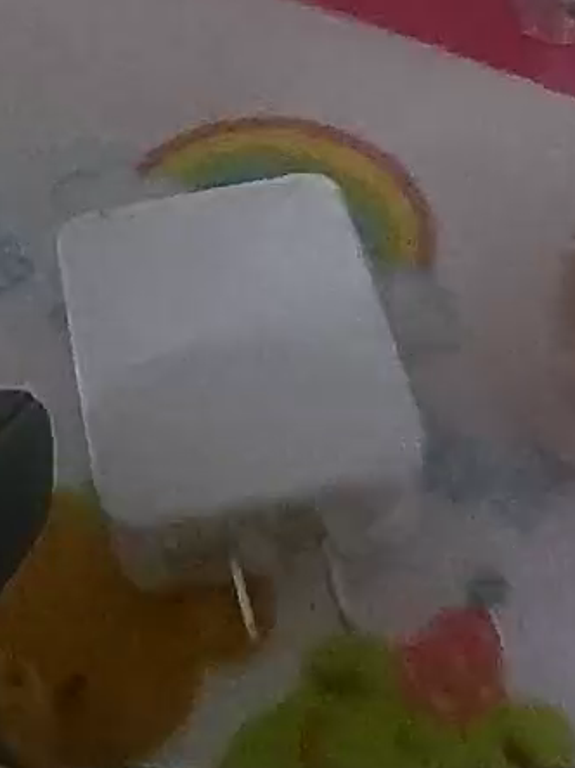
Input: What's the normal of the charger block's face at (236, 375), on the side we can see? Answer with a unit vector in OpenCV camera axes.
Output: (-0.07, -0.50, -0.87)
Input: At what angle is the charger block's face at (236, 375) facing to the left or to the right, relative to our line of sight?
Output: 7° to the left
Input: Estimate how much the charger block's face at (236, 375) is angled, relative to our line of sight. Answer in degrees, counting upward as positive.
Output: 30
